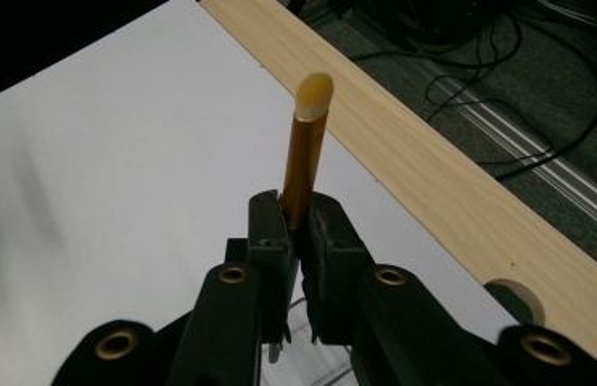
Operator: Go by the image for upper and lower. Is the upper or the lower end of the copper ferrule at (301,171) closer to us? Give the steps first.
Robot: Ends: upper (311,111); lower (292,229)
Axis, lower to upper (right, down, forward): [0.13, -0.79, -0.59]
Result: The upper end
